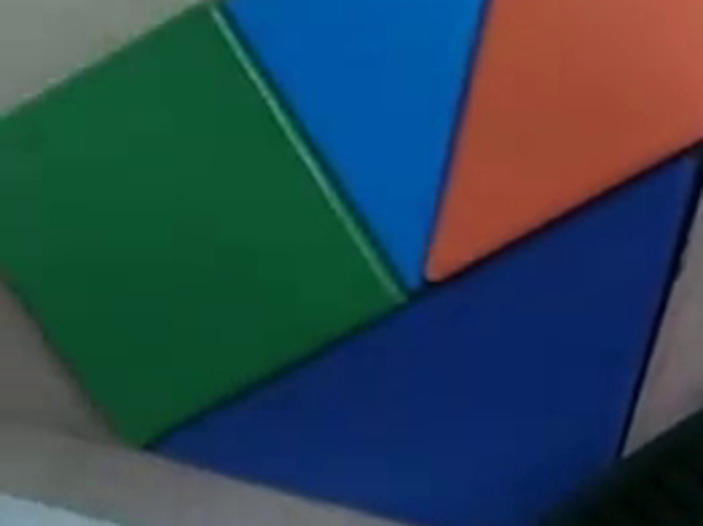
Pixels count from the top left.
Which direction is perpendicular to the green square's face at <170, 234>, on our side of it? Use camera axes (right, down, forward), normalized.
[-0.42, 0.23, -0.88]
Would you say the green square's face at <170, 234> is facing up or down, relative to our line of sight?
down
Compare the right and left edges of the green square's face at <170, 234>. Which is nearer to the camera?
right
